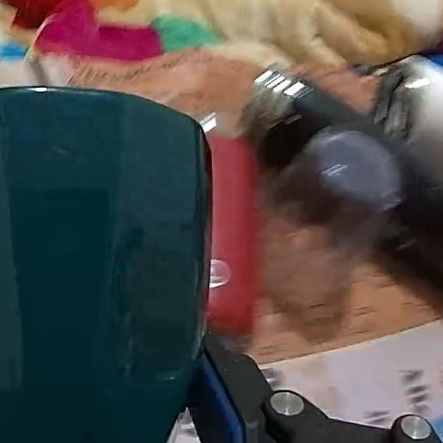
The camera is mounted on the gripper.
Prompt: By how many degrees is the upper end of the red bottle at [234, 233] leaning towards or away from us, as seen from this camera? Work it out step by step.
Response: Ends: upper [232, 131]; lower [231, 335]
Axis, lower to upper (right, down, forward): x=0.01, y=-0.81, z=0.58
Result: 36° away

